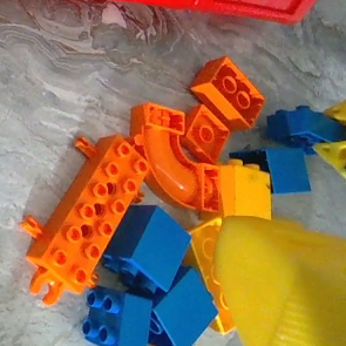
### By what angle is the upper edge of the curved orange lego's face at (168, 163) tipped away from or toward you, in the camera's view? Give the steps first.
Normal (right, down, forward): x=0.57, y=0.04, z=-0.82
Result: 2 degrees toward

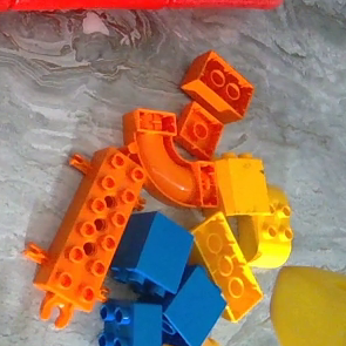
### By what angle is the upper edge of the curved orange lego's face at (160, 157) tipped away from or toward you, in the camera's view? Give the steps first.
Normal (right, down, forward): x=0.57, y=-0.08, z=-0.82
Result: 7 degrees away

